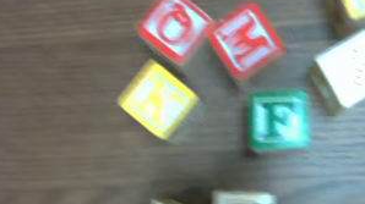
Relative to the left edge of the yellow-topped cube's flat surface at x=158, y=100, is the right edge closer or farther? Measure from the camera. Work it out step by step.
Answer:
Normal (right, down, forward): x=-0.13, y=-0.22, z=-0.97
Result: closer
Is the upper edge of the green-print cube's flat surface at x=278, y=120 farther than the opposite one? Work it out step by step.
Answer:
Normal (right, down, forward): x=-0.22, y=-0.18, z=-0.96
Result: yes
